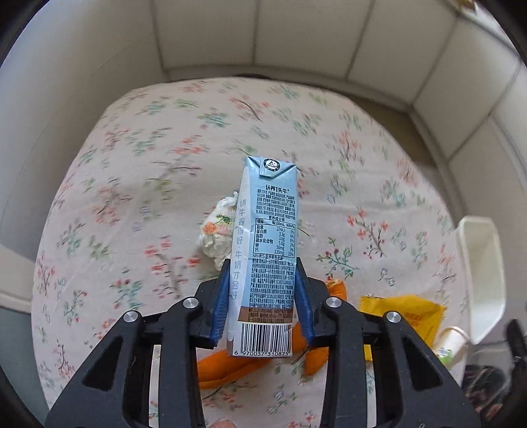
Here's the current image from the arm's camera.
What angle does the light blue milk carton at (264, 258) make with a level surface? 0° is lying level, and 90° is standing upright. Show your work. Ends: upper (272, 157); lower (255, 357)
Axis, lower to upper (right, down, forward): [0.08, -0.95, 0.31]
Up: [0.09, -0.41, -0.91]
Result: 7°
